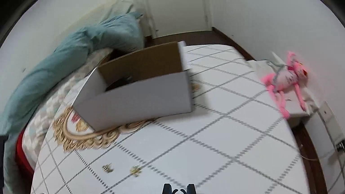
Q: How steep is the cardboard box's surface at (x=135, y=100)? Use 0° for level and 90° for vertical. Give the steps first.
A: Normal (right, down, forward): (0.04, 0.65, -0.76)
Up: (-0.19, -0.74, -0.64)
Result: 90°
